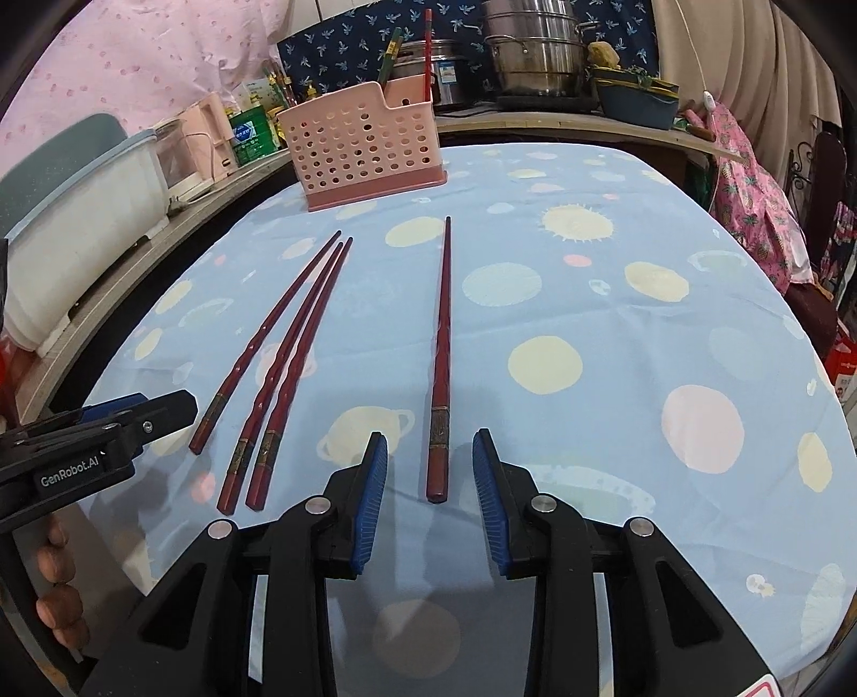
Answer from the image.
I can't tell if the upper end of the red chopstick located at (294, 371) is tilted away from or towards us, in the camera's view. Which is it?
away from us
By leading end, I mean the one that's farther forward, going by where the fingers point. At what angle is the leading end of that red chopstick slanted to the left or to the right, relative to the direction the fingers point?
to the right by 2°
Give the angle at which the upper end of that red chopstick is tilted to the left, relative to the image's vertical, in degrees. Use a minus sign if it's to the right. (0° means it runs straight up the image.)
-20
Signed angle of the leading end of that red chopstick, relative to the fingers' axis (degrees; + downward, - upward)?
-32
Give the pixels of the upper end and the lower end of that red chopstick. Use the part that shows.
(351, 238) and (253, 509)
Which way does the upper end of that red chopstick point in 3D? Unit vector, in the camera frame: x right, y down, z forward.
(0.03, -0.71, 0.71)
